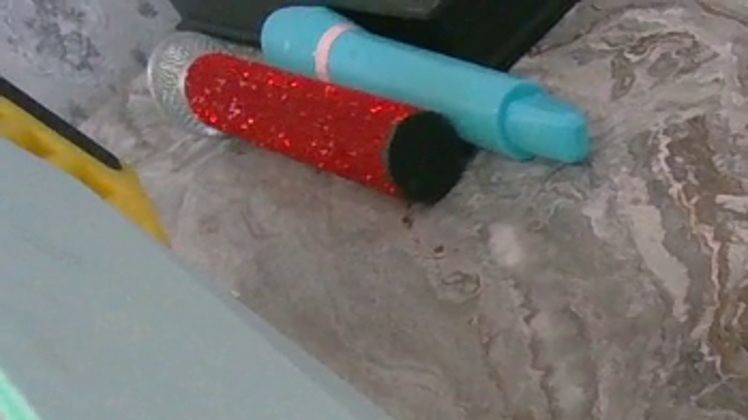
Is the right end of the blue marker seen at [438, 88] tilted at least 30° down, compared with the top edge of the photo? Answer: no
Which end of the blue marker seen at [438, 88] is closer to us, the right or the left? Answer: right
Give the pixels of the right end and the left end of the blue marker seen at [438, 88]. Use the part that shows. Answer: [591, 145] and [261, 23]
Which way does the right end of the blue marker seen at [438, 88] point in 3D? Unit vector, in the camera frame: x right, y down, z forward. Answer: x=0.54, y=0.25, z=-0.80
